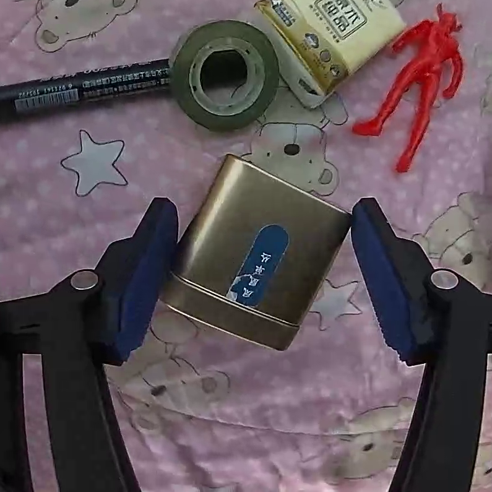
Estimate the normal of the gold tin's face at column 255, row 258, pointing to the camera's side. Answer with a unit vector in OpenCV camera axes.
x=0.12, y=0.21, z=-0.97
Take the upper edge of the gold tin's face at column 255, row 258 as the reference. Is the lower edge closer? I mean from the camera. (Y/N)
N
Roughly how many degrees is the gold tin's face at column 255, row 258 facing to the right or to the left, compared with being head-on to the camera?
9 deg right
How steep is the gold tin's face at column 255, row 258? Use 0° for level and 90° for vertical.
10 deg
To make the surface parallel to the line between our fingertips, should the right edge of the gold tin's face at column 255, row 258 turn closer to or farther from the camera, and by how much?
turn it 9 deg closer to the camera
